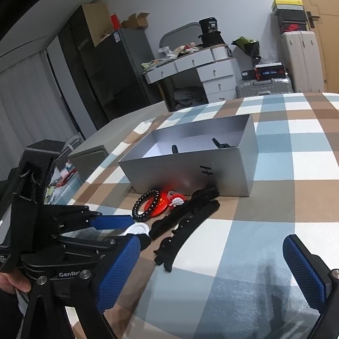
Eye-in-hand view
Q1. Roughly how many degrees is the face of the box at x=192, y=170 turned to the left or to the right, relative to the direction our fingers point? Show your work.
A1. Normal (right, down, forward): (-0.47, 0.60, -0.65)
Fingers: (0.23, -0.18, 0.96)
Result: To the left by 20 deg.

